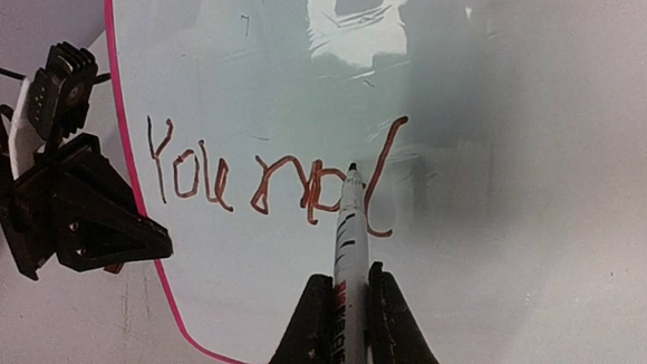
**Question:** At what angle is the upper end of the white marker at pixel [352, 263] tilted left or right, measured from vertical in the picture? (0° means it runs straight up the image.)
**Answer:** 0 deg.

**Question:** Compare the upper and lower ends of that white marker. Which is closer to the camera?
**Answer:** The lower end.

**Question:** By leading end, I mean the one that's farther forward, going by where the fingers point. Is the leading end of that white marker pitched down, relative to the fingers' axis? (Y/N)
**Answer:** Y

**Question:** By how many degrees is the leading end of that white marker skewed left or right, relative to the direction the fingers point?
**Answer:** Right by 1 deg.

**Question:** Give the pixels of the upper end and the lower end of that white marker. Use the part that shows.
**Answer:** [352, 163] and [352, 363]

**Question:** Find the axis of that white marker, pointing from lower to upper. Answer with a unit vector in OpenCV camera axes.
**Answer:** [0.07, -0.40, 0.91]

